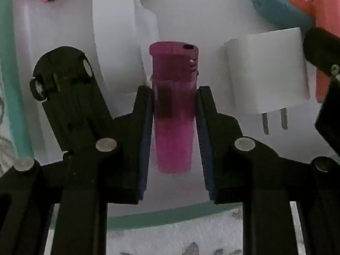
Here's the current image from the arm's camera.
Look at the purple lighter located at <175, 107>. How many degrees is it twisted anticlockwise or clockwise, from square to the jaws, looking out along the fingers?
0 deg
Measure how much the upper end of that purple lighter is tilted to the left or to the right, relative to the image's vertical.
1 deg right
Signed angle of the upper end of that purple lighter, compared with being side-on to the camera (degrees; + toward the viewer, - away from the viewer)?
25
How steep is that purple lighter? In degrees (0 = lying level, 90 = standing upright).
17 deg
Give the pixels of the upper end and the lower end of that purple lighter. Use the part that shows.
<175, 41> and <174, 173>
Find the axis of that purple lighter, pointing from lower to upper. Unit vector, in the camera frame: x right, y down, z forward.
x=0.00, y=-0.89, z=-0.46
